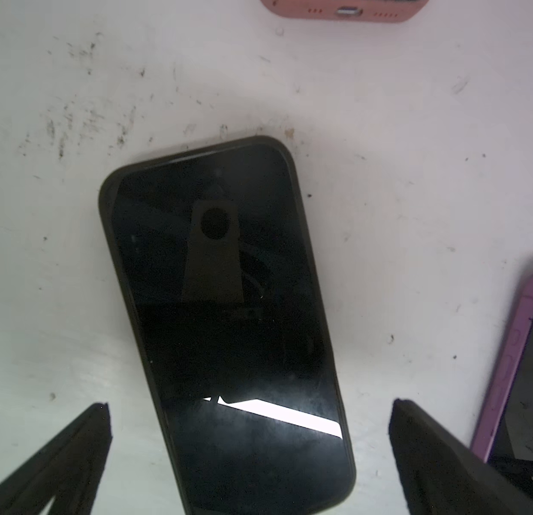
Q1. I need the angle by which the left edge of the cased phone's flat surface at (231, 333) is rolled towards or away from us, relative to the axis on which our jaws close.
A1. 7 degrees towards.

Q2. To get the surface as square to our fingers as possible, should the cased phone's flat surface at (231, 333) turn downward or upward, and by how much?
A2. Turn it 21 degrees down.

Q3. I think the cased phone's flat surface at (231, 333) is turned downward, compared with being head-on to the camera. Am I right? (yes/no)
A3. Yes.

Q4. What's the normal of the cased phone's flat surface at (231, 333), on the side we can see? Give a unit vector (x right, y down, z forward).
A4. (0.16, 0.11, -0.98)

